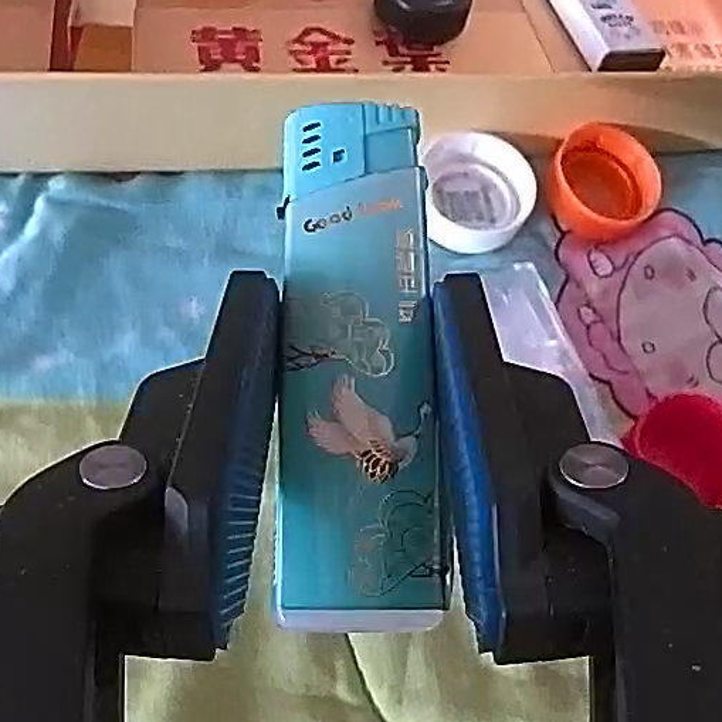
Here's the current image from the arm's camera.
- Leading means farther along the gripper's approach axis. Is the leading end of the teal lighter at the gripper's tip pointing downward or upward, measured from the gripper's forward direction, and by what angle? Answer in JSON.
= {"direction": "up", "degrees": 35}
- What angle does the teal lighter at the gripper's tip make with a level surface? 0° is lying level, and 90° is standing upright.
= 8°
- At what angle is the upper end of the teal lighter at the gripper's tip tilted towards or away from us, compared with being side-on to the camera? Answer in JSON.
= {"direction": "away", "degrees": 22}
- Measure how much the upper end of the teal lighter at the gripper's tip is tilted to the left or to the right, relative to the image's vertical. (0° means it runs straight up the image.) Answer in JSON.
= {"direction": "left", "degrees": 2}
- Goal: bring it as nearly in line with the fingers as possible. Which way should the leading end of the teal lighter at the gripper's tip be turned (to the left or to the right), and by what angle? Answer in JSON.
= {"turn": "right", "degrees": 2}
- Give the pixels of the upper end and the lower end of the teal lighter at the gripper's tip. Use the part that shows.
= (348, 106) and (368, 630)
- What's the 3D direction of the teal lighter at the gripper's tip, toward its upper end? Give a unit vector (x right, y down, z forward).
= (-0.04, -0.94, 0.35)
